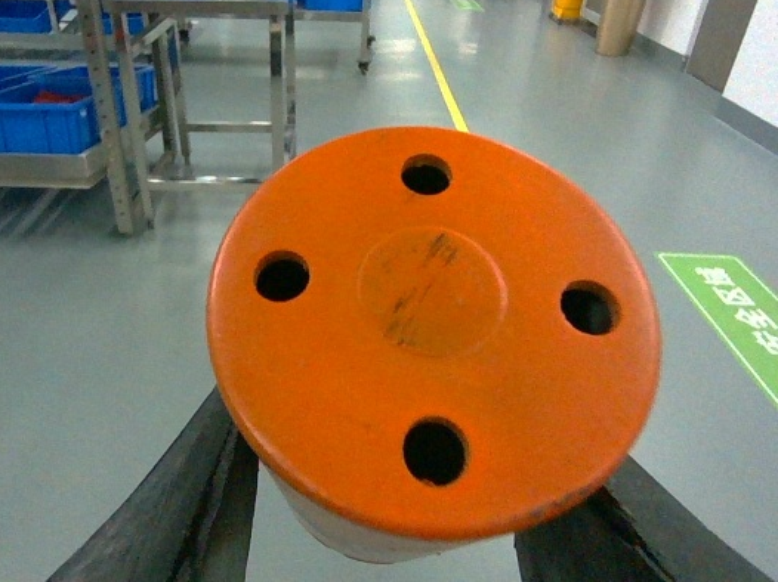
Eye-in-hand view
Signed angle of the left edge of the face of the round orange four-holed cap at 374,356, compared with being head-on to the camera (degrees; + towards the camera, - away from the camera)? 4
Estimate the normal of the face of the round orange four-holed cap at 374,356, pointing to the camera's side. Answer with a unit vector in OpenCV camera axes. [0.09, -0.02, -1.00]
